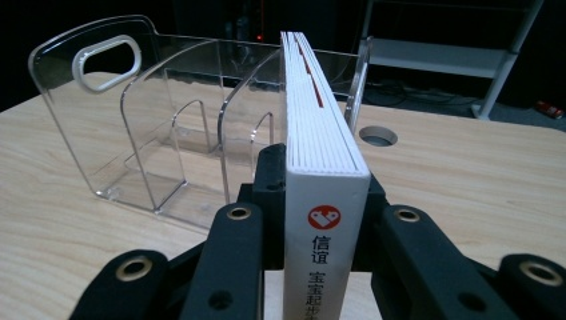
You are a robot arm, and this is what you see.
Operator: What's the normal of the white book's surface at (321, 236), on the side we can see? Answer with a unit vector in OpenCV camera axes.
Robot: [0.02, 0.47, -0.88]
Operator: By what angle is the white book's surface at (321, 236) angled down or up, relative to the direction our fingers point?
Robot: 10° down
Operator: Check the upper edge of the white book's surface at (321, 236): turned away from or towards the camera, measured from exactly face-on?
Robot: Towards the camera
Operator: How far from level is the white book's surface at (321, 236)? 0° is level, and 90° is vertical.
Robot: 80°
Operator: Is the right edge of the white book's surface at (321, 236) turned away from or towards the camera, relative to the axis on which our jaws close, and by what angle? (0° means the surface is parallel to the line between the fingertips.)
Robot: 1° away from the camera
